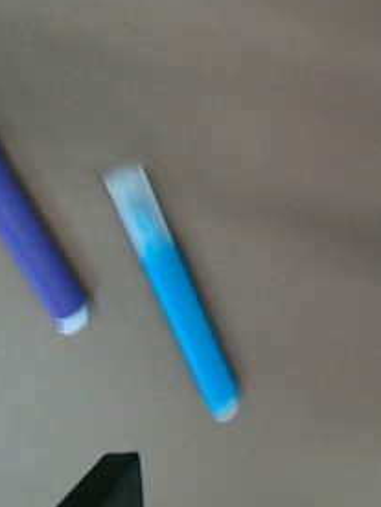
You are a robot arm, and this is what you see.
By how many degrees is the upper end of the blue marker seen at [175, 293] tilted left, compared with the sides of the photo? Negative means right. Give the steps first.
Ends: upper [120, 166]; lower [231, 417]
Result: 24
